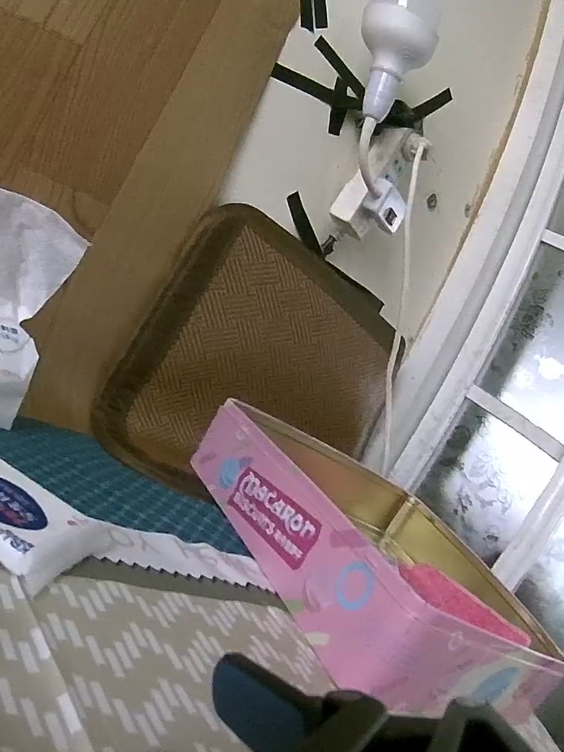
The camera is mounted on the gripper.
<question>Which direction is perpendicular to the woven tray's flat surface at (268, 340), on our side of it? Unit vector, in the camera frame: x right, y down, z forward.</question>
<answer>[0.62, 0.27, -0.73]</answer>
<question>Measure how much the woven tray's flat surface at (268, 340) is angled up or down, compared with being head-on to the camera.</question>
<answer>16° down</answer>
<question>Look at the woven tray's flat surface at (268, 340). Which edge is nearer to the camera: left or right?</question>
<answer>Left</answer>
